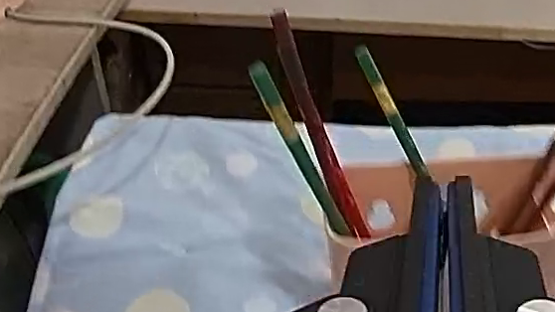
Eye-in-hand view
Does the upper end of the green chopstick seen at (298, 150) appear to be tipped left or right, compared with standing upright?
left

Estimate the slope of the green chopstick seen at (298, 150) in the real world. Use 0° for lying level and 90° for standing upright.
70 deg

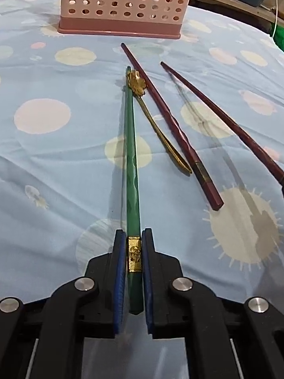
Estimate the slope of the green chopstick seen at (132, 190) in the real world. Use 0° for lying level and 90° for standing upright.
8 deg

